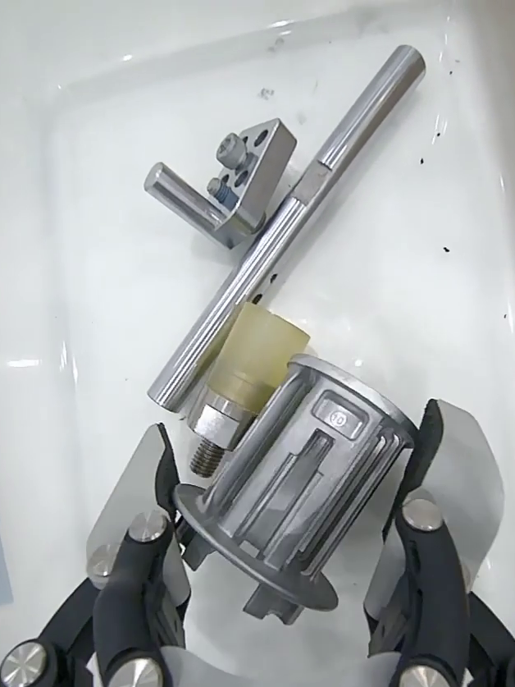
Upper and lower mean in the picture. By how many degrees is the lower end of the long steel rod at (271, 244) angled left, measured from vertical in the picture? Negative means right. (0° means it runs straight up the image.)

36

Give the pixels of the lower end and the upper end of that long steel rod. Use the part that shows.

(156, 403) and (416, 49)

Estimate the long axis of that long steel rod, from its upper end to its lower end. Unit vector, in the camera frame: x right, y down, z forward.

[-0.60, 0.80, -0.01]

